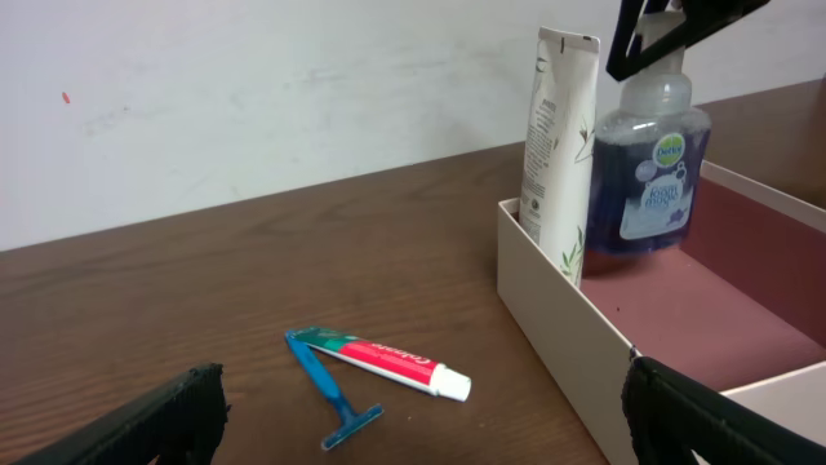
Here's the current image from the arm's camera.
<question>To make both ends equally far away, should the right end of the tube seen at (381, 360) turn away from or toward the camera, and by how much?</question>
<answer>Turn it away from the camera by 28 degrees</answer>
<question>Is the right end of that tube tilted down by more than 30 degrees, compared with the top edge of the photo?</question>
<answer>No</answer>
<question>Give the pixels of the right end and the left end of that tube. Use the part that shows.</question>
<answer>(469, 391) and (294, 329)</answer>
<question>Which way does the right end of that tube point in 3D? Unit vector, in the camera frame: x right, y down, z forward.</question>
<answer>x=0.88, y=0.16, z=-0.46</answer>
